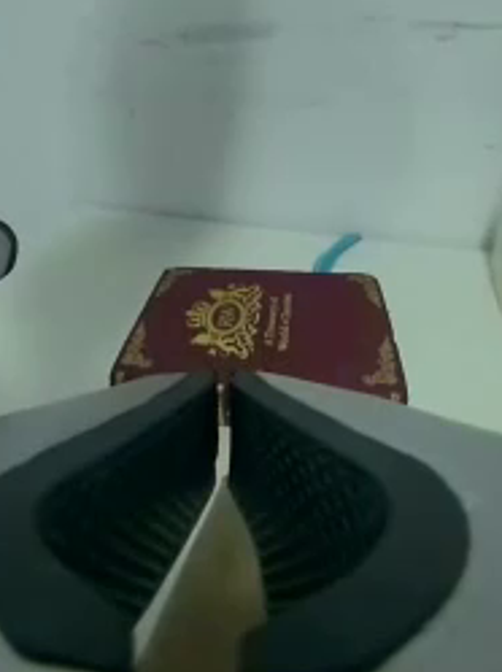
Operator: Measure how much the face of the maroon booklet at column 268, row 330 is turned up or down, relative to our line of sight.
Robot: 48 degrees up
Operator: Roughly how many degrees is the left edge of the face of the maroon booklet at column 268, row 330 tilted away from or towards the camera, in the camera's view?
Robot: 0 degrees
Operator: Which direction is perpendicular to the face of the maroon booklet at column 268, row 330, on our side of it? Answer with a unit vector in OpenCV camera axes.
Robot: x=-0.02, y=-0.74, z=-0.67
